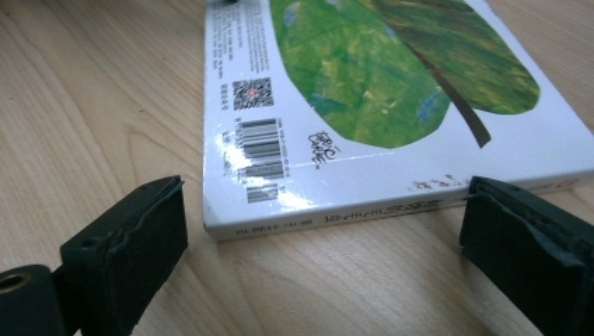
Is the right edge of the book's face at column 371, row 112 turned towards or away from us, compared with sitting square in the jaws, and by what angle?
Towards us by 3 degrees
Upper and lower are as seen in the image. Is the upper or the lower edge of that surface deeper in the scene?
The upper edge
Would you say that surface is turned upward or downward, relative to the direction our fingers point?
Upward
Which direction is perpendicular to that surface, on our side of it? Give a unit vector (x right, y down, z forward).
x=-0.03, y=-0.46, z=-0.89
